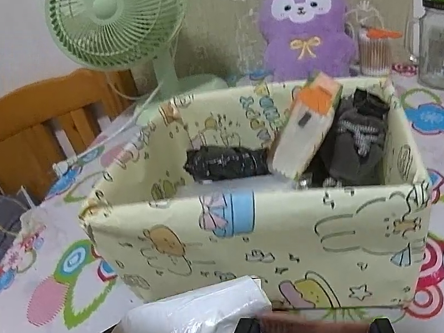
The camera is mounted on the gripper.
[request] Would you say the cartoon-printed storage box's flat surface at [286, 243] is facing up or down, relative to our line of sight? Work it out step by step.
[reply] Normal (right, down, forward): [-0.21, 0.58, -0.78]
Result: down
